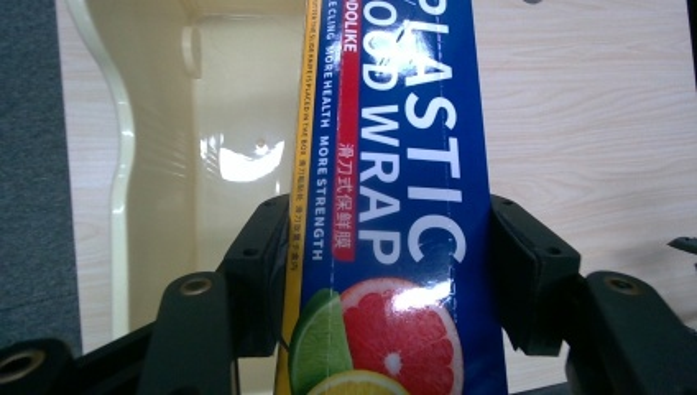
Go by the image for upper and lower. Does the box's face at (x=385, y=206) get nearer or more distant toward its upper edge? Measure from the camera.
More distant.
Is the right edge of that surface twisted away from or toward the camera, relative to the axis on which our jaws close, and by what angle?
Away from the camera by 7°.
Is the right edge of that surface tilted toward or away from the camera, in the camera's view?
Away from the camera.
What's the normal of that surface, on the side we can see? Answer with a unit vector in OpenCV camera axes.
[0.12, -0.32, -0.94]
